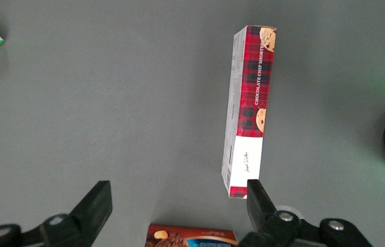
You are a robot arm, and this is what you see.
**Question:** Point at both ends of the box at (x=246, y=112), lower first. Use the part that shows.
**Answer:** (x=236, y=198) and (x=256, y=25)

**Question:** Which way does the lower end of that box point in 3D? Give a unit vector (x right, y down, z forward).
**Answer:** x=-0.08, y=0.97, z=0.22

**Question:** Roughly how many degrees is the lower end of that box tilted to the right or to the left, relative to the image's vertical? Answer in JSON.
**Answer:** {"direction": "left", "degrees": 7}

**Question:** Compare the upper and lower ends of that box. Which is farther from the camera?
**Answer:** Lower

